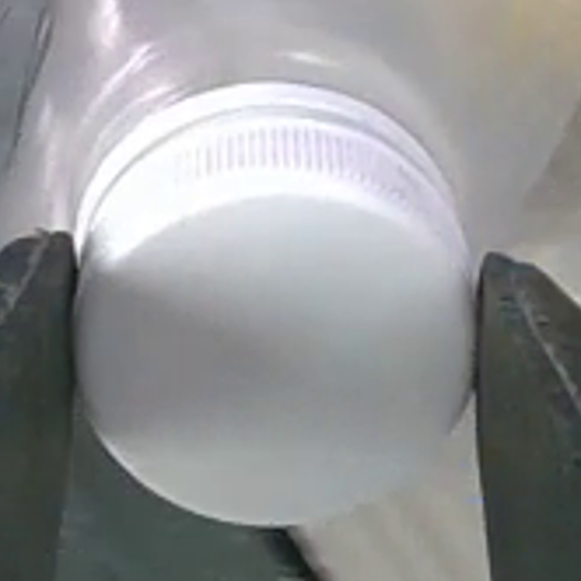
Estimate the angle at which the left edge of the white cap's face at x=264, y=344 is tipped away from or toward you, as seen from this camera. toward me by 1 deg
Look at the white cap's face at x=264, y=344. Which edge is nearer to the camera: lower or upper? the upper edge
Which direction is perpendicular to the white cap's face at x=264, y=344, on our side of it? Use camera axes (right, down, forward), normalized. [0.03, 0.50, -0.87]
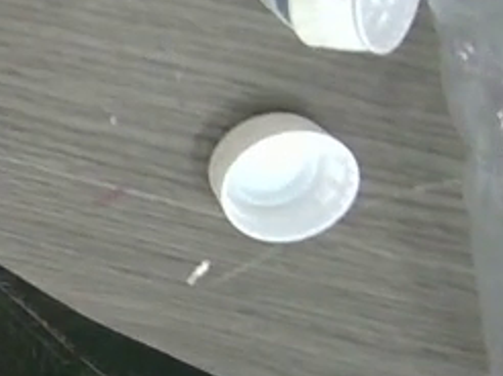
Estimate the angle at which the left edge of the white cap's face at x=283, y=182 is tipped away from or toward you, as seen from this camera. toward me by 19 deg
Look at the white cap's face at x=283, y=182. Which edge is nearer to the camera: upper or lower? the upper edge
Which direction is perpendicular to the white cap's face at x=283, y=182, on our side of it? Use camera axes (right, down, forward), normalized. [0.28, 0.42, -0.87]
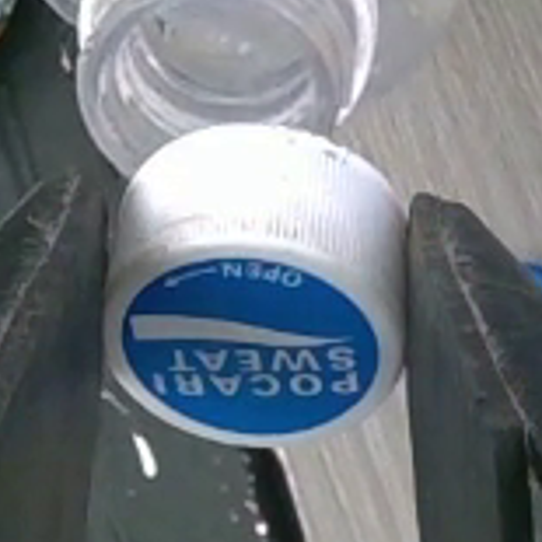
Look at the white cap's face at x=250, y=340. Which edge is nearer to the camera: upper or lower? the upper edge
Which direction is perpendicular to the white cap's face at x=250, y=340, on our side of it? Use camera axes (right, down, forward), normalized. [-0.06, 0.66, -0.75]
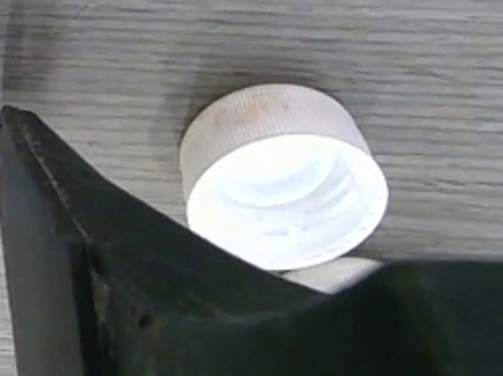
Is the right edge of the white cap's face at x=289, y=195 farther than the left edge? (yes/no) yes
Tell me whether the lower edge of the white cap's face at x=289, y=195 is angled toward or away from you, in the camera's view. away from me
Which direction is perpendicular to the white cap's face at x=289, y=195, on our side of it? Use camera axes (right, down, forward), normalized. [0.12, 0.70, -0.70]
